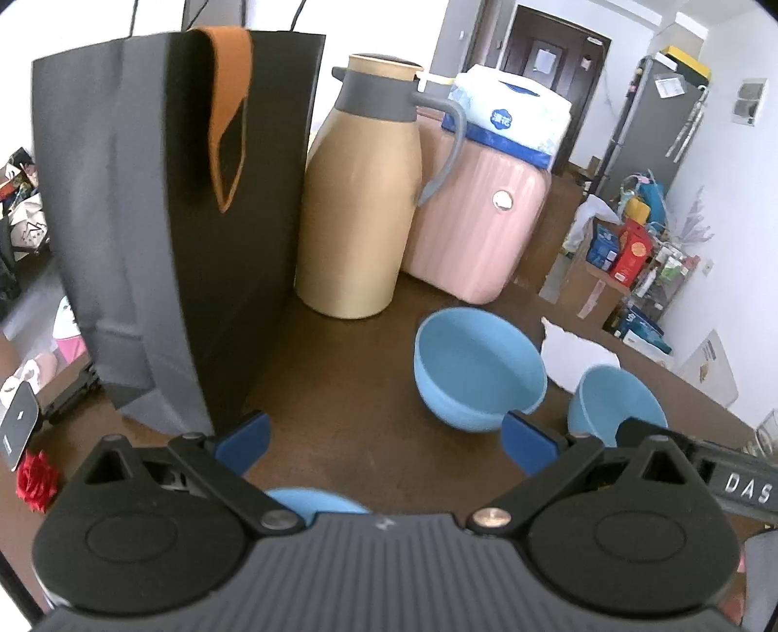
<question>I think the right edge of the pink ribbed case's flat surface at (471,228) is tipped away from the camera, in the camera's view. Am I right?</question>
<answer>no</answer>
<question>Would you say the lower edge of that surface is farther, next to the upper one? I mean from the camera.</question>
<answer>yes</answer>
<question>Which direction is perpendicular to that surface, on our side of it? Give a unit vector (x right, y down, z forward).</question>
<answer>(-0.45, 0.52, -0.72)</answer>
